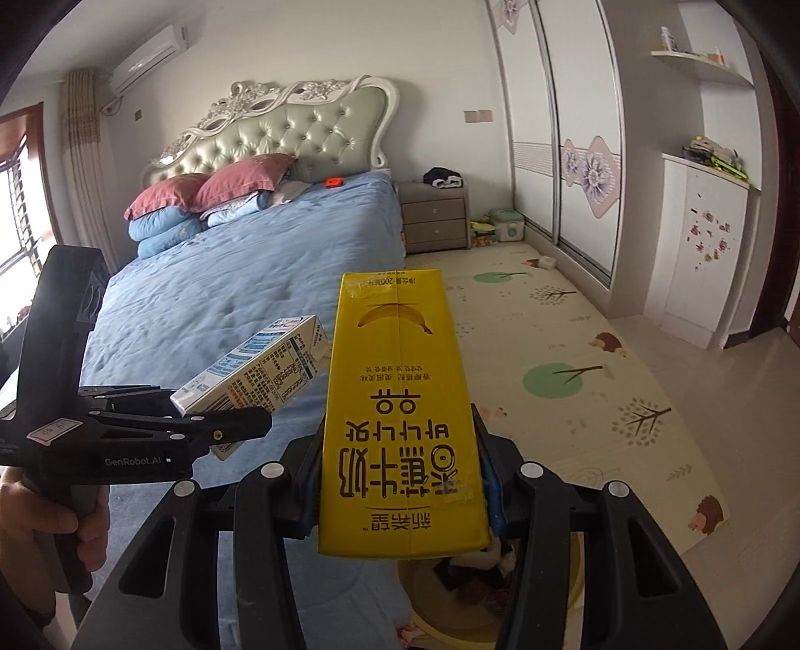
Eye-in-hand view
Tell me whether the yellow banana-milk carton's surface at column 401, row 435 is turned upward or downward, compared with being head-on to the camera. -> Upward.
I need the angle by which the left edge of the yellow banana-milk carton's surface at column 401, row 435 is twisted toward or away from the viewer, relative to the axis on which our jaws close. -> 1 deg away from the viewer.
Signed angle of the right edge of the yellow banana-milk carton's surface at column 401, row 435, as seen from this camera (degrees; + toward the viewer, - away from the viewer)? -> 1
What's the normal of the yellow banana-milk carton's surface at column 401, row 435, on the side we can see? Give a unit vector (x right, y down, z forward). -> (-0.02, -0.67, -0.74)
